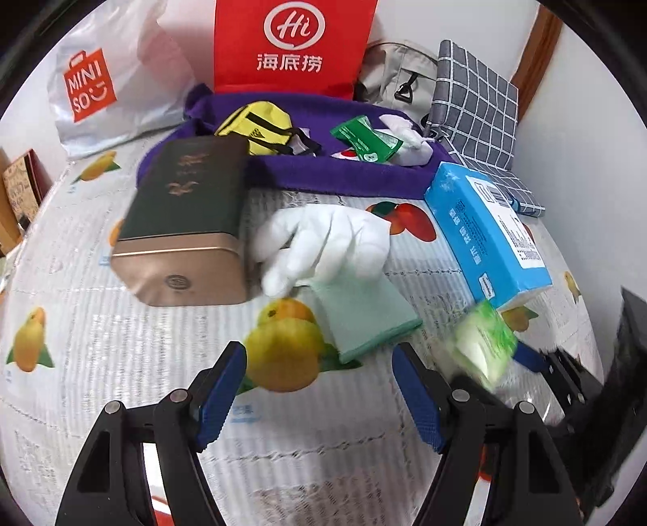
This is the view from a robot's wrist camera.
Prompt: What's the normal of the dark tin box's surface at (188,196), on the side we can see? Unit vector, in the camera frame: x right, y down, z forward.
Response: x=0.19, y=-0.55, z=-0.82

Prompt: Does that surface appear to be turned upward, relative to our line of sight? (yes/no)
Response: Yes.

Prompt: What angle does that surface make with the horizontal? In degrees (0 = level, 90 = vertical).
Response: 1°.

